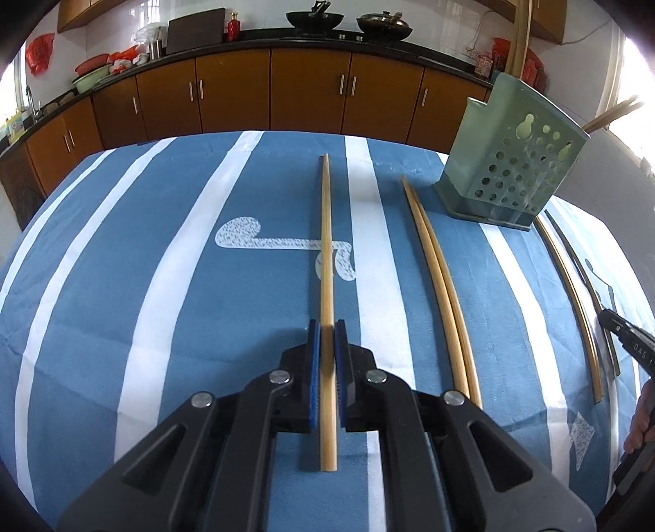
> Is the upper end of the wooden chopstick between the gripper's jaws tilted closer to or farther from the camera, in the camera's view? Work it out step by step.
Ends: upper 325,154; lower 328,471
Axis, lower to upper (right, down, forward): x=-0.01, y=-0.77, z=0.63
Result: Farther from the camera.
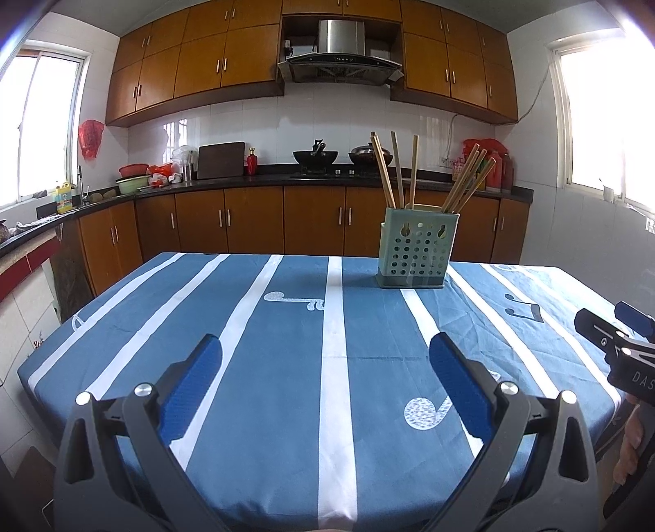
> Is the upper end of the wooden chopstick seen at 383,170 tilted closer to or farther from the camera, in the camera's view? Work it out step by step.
Ends: upper 372,131; lower 391,208
Axis, lower to upper (right, down, forward): x=-0.31, y=-0.74, z=-0.59
Result: Closer to the camera.
